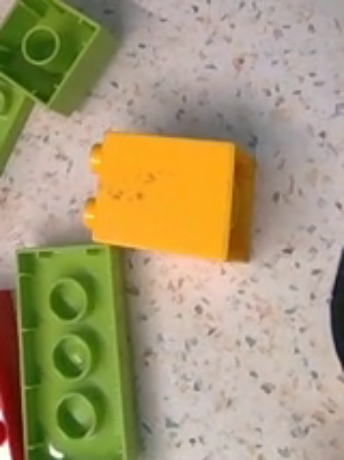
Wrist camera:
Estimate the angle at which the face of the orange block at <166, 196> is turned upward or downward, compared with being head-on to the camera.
Upward by 5°
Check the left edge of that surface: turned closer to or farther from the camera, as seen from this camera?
Farther from the camera
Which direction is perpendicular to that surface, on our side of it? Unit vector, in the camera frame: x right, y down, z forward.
(-0.25, -0.05, -0.97)
